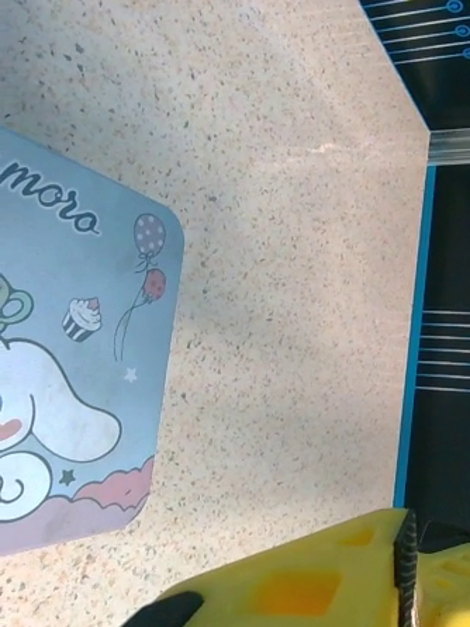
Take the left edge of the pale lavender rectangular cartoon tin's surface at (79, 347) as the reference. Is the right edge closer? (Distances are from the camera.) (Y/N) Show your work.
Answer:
Normal (right, down, forward): (0.79, 0.02, -0.61)
Result: N
